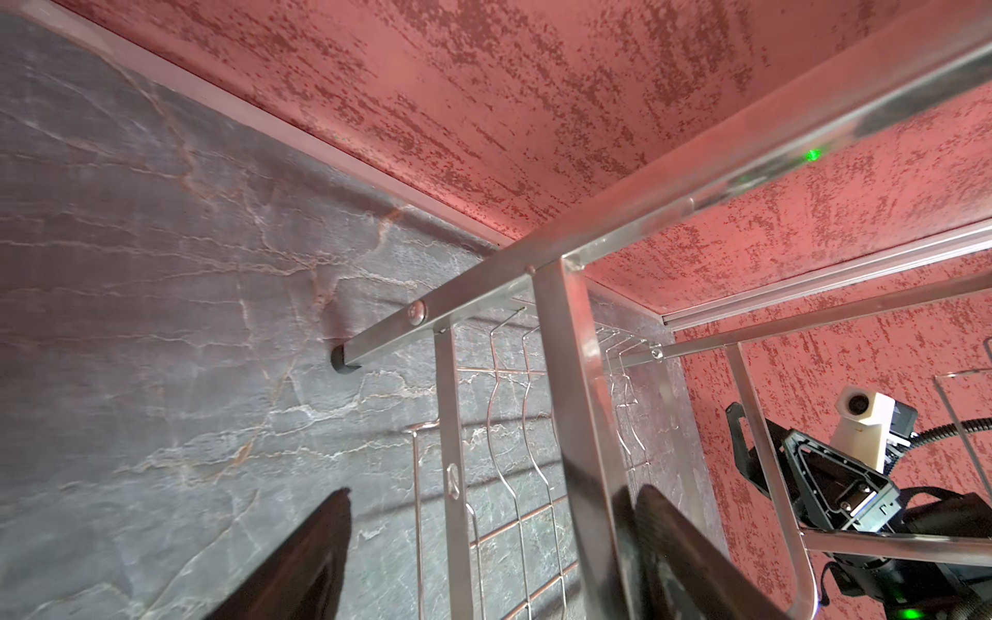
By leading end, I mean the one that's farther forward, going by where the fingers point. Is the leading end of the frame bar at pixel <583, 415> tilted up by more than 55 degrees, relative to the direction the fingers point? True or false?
False.
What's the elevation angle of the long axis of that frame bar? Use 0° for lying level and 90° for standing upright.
1 degree.
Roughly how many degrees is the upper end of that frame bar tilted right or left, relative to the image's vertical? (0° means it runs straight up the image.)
10 degrees left.
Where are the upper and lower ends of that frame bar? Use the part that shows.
<555, 260> and <620, 619>
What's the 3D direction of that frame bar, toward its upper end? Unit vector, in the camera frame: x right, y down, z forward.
[-0.12, -0.94, 0.32]
